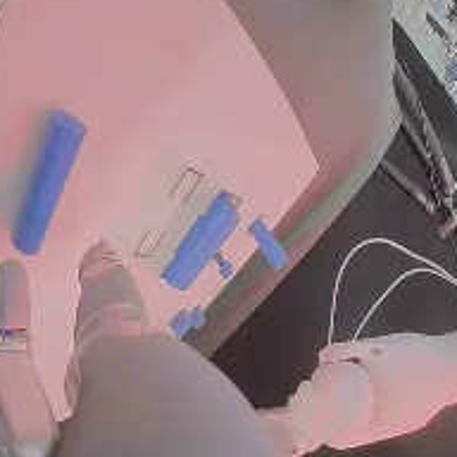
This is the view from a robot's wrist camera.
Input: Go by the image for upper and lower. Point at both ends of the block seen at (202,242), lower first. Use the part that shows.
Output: (169,283) and (235,199)
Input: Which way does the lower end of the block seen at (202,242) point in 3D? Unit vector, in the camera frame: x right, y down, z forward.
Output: (-0.68, 0.67, 0.30)
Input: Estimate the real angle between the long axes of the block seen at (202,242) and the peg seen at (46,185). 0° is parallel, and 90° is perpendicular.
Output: 5°
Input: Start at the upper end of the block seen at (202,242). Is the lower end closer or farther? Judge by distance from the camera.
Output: Farther
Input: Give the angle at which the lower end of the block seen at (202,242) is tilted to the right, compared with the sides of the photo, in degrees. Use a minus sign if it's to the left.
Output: -38
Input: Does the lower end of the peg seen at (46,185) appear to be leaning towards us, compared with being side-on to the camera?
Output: No
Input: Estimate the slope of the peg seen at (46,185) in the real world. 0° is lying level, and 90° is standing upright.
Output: 0°
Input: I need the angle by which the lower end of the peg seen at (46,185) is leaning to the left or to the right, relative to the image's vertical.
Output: To the left by 20°
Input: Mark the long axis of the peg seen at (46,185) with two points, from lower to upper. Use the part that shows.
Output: (22,253) and (72,116)
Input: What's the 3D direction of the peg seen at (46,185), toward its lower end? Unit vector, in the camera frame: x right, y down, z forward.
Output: (-0.65, 0.72, 0.23)
